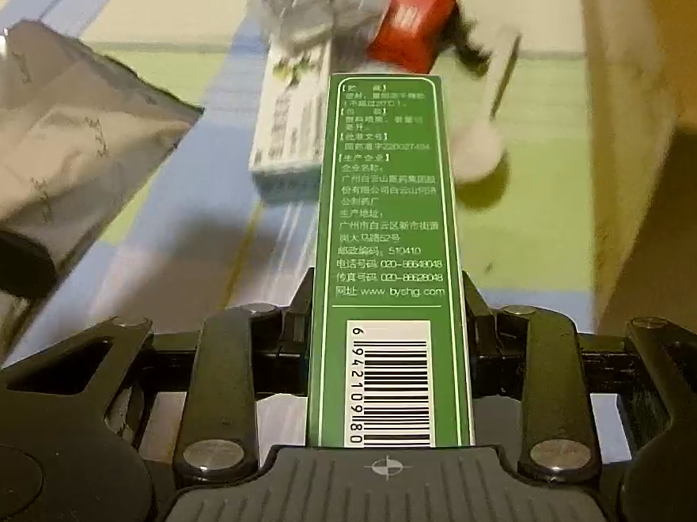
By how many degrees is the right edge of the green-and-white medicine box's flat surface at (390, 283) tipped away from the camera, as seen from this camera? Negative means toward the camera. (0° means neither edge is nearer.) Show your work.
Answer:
Normal (right, down, forward): (-0.06, -0.50, -0.87)
Result: 0
